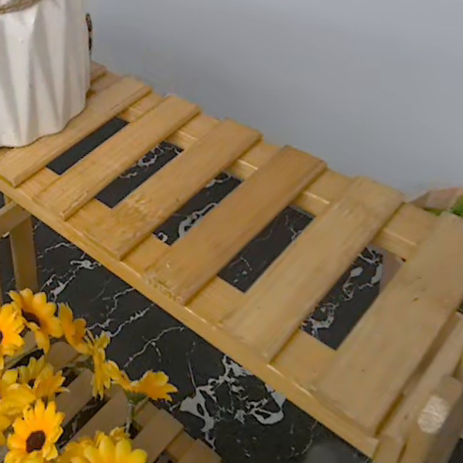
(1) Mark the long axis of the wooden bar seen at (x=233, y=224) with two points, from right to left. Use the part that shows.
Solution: (x=311, y=150) and (x=159, y=294)
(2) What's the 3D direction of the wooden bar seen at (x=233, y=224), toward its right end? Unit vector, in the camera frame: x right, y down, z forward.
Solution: x=0.57, y=-0.53, z=0.63
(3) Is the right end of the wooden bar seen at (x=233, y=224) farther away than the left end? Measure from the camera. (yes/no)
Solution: Yes
